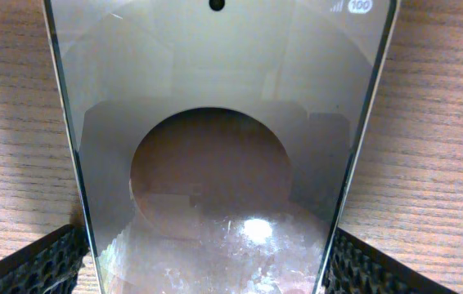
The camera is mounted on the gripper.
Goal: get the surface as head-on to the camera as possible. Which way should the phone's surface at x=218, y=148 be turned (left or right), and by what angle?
Turn it 2° left.
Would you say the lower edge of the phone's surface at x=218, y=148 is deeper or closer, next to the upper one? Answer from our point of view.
Deeper.
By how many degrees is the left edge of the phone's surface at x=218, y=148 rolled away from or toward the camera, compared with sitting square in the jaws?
1° away.
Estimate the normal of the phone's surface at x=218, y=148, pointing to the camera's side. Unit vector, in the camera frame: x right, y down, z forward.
(0.08, 0.39, -0.92)
